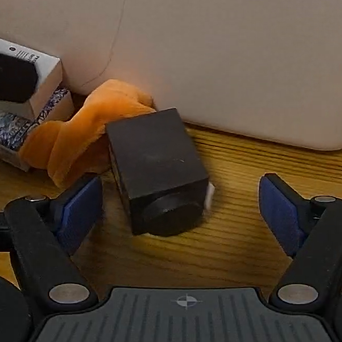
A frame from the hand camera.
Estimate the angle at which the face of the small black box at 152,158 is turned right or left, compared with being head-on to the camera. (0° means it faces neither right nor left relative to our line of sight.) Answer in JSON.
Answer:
{"direction": "none", "degrees": 0}
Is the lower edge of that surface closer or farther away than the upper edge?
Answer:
closer
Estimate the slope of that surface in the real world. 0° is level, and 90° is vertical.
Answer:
1°
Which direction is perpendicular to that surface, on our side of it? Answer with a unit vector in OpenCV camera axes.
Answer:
x=0.03, y=-0.58, z=-0.82
